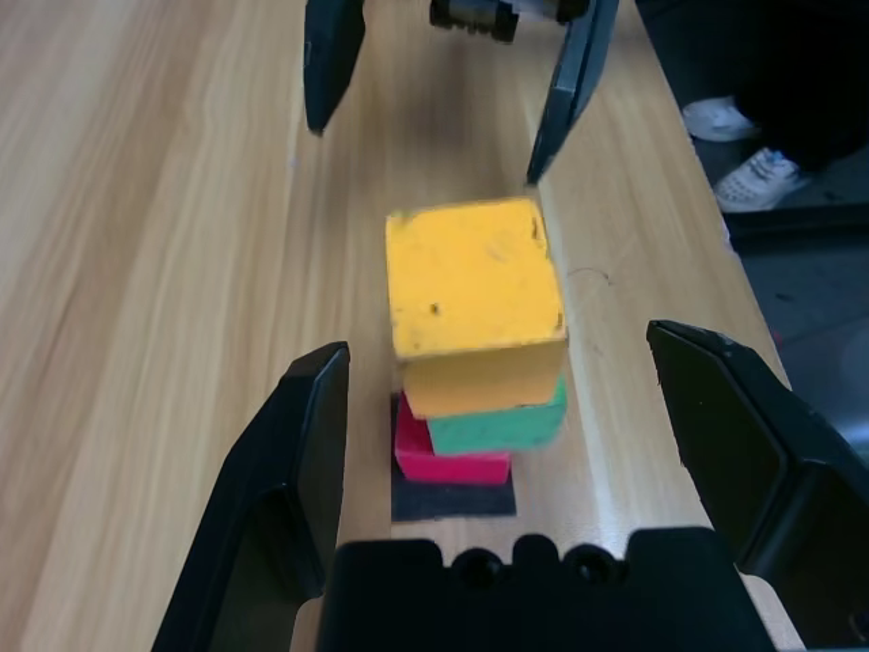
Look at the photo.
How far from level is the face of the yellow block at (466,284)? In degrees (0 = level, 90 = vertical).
4 degrees.
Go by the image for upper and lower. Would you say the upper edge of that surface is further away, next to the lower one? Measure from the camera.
Yes.
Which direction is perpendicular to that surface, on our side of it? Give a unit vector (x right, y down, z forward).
x=-0.10, y=-0.44, z=-0.89
